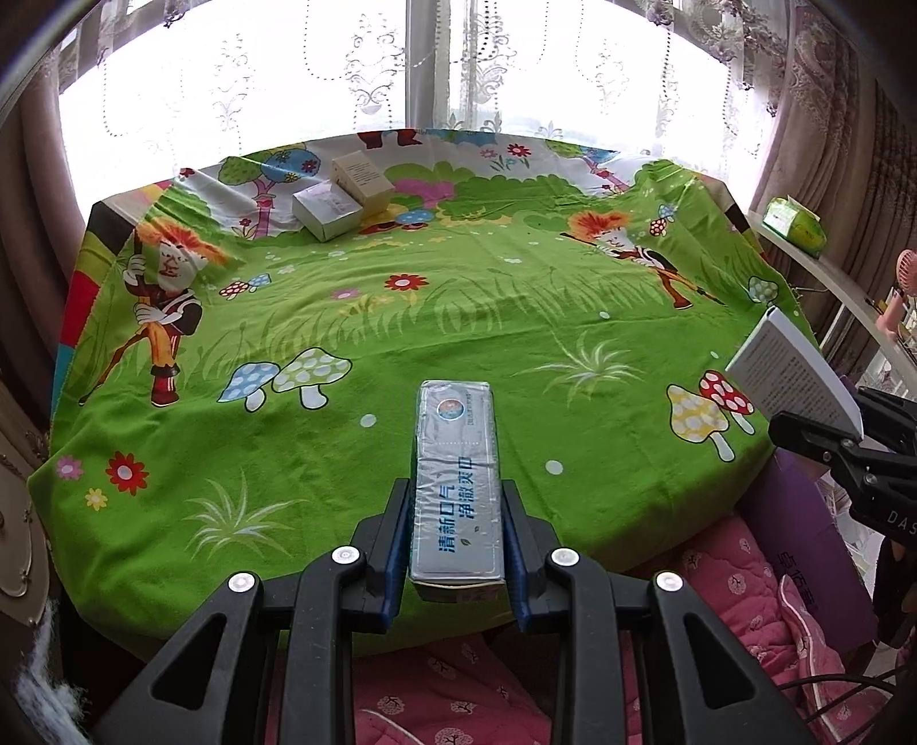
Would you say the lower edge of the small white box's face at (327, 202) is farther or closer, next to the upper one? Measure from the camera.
Closer.
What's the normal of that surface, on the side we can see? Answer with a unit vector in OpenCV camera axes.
(0.29, -0.40, -0.87)
